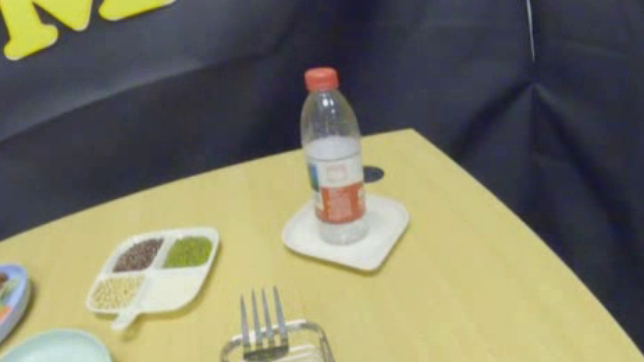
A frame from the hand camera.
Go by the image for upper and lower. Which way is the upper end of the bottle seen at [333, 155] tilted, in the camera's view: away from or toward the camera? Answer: toward
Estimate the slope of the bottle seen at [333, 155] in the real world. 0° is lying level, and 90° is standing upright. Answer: 81°
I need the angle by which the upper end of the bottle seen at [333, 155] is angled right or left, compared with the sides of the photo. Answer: left by 6°
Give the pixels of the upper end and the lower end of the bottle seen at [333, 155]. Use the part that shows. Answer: [322, 67] and [341, 244]
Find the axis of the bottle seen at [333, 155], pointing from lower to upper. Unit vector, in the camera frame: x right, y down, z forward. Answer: (-0.09, -0.94, -0.33)
